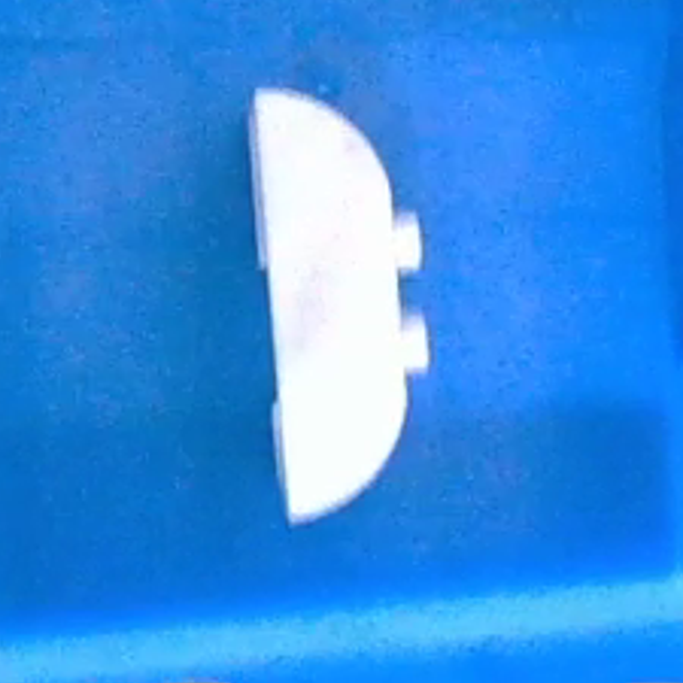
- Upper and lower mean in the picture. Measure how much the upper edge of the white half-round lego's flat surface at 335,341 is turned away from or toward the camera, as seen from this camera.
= 7° toward.
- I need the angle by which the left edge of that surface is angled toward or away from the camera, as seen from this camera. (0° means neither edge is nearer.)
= 4° toward.
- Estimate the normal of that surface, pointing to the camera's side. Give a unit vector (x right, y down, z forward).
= (0.07, 0.12, -0.99)
